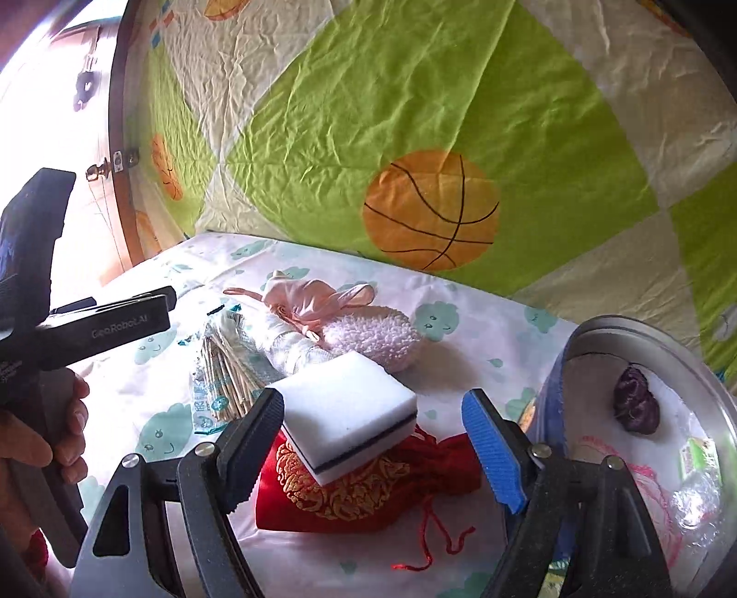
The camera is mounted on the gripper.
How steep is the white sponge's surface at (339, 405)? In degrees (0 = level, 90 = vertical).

4°

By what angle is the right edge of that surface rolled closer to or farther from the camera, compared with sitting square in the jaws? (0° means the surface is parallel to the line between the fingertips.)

closer by 1°

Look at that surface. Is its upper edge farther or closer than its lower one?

farther

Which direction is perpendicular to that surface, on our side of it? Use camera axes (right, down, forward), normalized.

(-0.02, -0.86, -0.51)

